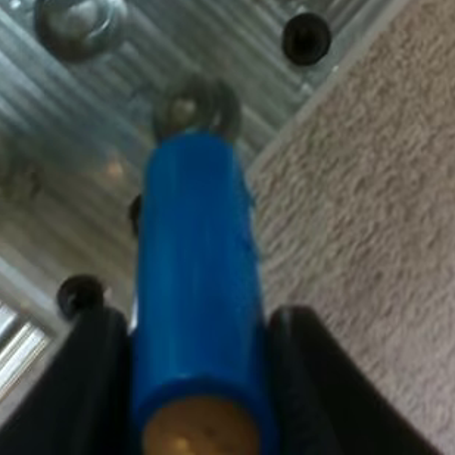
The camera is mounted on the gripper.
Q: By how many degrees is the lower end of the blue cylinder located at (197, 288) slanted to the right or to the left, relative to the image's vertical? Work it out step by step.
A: Ends: lower (205, 454); upper (191, 135)
Result: To the right by 3 degrees
